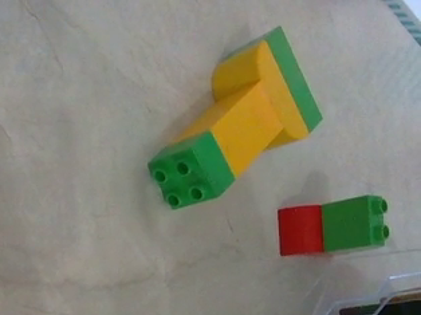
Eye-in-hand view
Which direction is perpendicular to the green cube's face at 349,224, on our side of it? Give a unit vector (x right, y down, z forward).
x=-0.63, y=-0.14, z=-0.76
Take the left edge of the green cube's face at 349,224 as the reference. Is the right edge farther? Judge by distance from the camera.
No.
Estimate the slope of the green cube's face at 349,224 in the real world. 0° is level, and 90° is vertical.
89°.
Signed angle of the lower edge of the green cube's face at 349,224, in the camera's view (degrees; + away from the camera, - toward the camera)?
-5
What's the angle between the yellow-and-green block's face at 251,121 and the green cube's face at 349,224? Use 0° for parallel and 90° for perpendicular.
89°.
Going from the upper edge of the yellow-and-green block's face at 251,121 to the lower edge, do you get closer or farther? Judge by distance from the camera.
Closer.
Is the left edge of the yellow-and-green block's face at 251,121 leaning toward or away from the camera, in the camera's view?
Toward.
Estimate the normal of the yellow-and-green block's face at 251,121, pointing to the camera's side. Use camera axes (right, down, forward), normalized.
x=0.75, y=-0.26, z=-0.60
